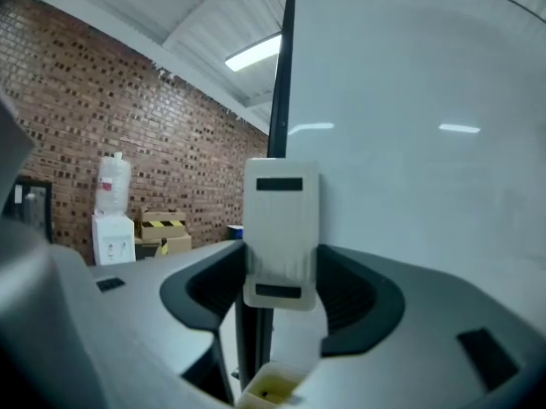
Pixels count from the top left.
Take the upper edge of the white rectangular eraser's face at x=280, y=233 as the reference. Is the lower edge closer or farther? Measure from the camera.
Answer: farther
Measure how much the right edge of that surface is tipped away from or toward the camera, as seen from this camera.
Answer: toward the camera by 9 degrees
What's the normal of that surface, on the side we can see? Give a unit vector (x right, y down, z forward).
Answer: x=-0.19, y=0.11, z=-0.97
